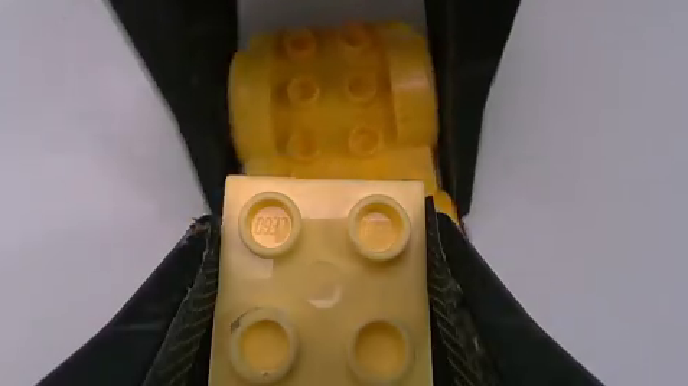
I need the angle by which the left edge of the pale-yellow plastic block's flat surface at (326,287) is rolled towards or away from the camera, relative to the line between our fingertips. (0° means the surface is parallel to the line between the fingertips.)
5 degrees away from the camera

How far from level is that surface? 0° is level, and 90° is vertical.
9 degrees

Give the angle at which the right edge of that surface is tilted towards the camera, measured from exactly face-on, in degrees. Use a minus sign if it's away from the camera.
3

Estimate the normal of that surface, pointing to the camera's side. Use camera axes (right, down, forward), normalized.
(-0.03, -0.14, -0.99)

